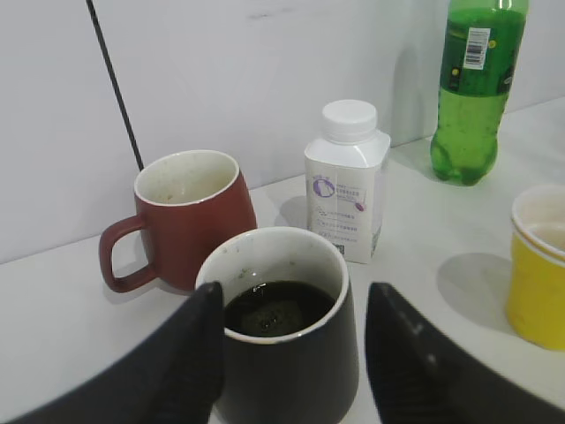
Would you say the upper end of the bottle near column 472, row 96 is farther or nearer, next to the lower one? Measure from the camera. Nearer.
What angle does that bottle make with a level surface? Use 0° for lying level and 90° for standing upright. 89 degrees.
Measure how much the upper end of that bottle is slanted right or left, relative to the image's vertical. 9 degrees right.
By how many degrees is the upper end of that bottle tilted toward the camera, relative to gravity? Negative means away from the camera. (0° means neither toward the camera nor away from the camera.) 1
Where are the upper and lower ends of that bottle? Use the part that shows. column 488, row 0 and column 457, row 183
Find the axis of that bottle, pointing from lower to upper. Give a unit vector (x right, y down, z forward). [-0.09, -0.80, -0.60]
